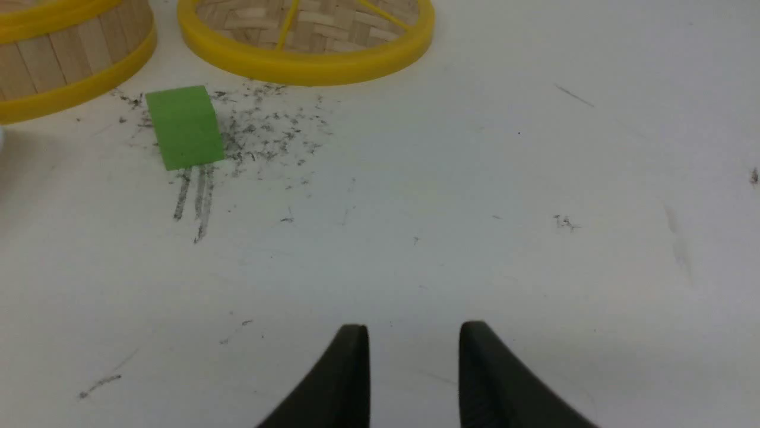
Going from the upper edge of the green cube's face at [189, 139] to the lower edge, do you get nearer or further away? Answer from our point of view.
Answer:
Further away
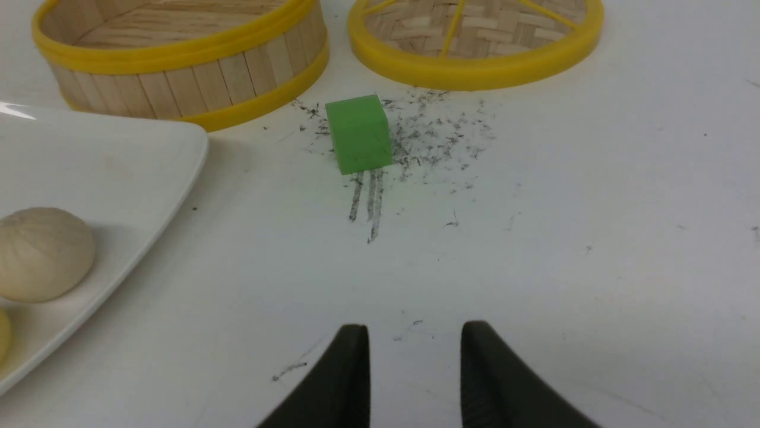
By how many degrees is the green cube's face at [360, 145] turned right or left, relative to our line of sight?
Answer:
7 degrees right
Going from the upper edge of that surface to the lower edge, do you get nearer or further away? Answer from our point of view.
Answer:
Further away
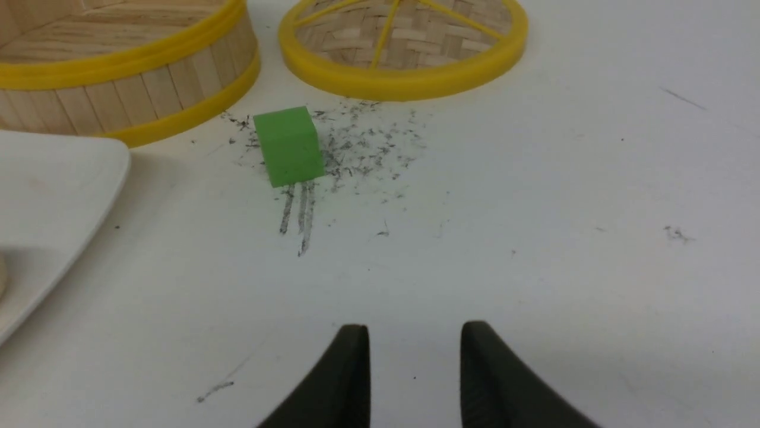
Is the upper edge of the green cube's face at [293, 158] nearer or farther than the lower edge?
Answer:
Nearer
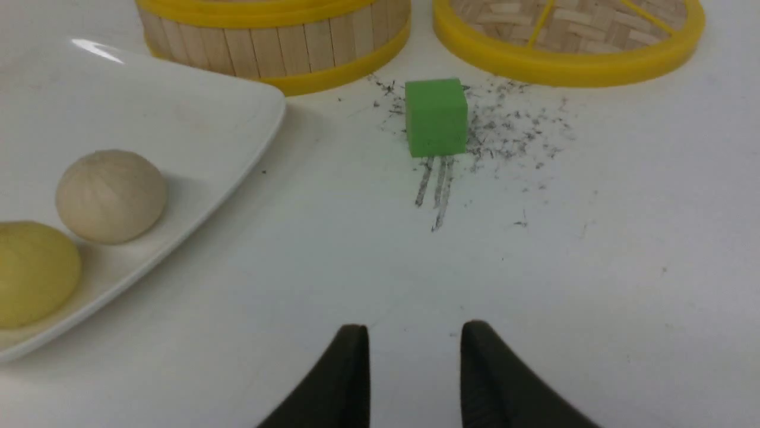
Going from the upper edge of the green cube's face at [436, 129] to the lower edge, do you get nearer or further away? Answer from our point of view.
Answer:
Further away
